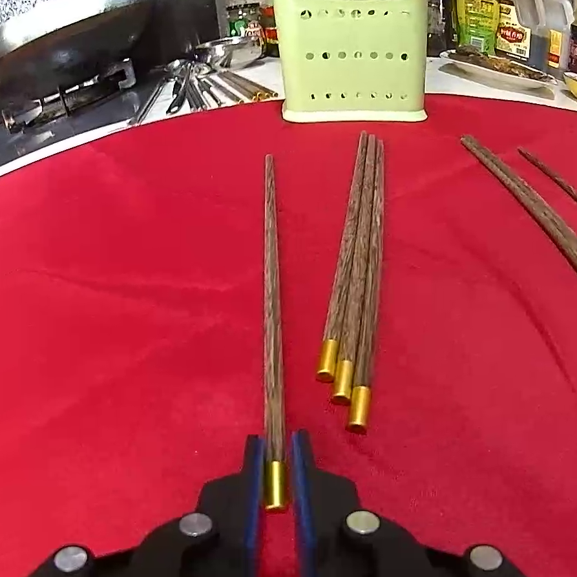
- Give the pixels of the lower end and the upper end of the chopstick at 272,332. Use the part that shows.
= 276,511 and 268,154
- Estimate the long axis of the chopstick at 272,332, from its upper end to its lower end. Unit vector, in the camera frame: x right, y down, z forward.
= x=0.04, y=0.67, z=-0.74
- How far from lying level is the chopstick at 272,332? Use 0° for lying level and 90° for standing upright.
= 1 degree
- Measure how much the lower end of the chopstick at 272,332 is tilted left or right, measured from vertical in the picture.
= 1 degree right
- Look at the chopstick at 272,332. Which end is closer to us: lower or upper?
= lower
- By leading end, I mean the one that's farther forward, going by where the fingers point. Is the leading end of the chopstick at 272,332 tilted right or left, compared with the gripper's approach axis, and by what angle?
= 1 degree left
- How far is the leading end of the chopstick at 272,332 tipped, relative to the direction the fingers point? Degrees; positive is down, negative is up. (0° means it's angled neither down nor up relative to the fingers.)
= -36
